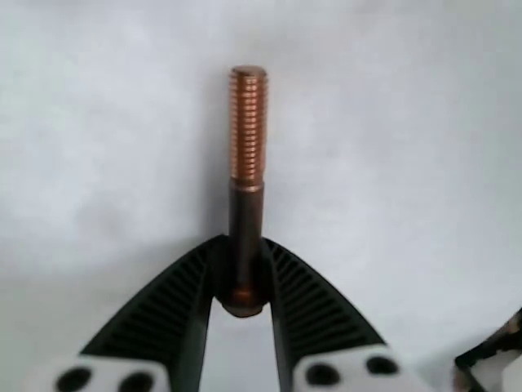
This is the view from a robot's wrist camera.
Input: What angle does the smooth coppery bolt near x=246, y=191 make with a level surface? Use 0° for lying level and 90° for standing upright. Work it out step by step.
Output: Ends: lower x=241, y=316; upper x=250, y=65
Axis, upper to lower (right, down, forward): [-0.05, 0.88, 0.47]
Up: [0.26, 0.52, -0.81]
Result: 4°
